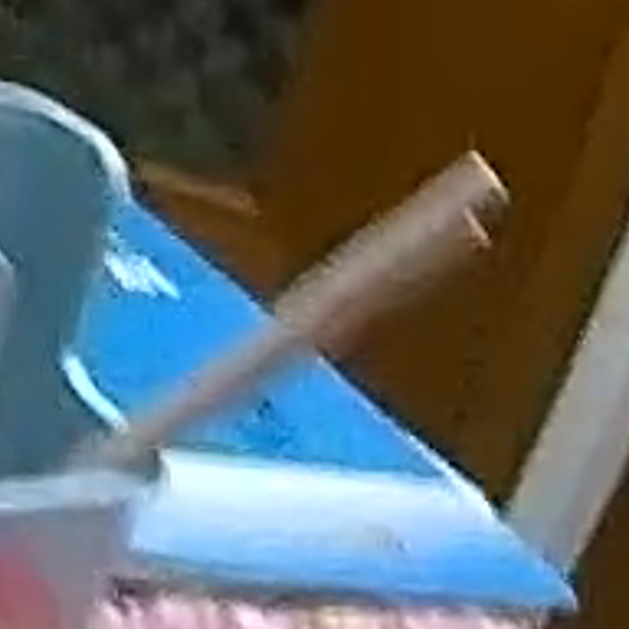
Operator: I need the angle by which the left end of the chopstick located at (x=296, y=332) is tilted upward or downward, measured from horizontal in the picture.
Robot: Downward by 35°.
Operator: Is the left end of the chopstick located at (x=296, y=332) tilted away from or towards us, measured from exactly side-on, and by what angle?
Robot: Away from us by 5°.
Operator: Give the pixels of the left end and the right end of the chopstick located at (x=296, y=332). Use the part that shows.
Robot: (x=83, y=478) and (x=506, y=186)
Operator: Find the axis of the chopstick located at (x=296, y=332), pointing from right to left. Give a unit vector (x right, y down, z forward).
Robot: [-0.82, 0.56, 0.07]
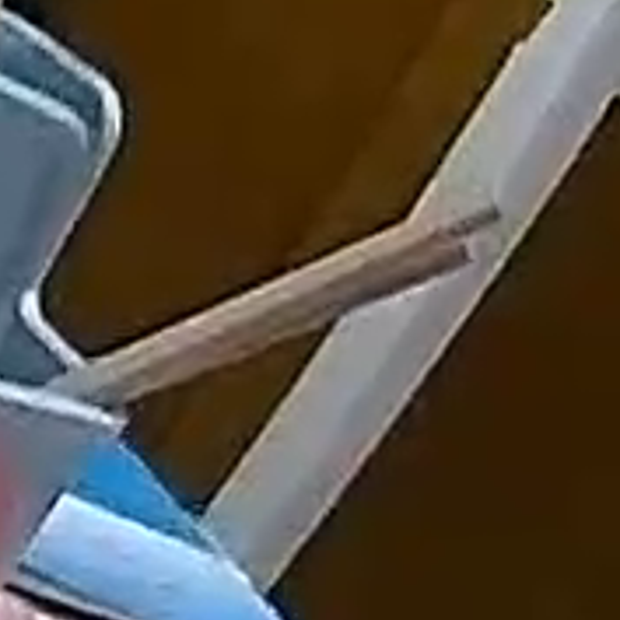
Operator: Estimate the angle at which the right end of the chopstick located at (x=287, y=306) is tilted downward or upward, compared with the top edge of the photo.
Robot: Upward by 23°.
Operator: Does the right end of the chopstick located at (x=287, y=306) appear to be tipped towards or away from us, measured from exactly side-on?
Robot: Away from us.
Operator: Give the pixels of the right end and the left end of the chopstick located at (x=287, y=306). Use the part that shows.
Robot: (x=498, y=217) and (x=74, y=396)
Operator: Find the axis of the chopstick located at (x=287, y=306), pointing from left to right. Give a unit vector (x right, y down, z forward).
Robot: [0.91, -0.38, 0.17]
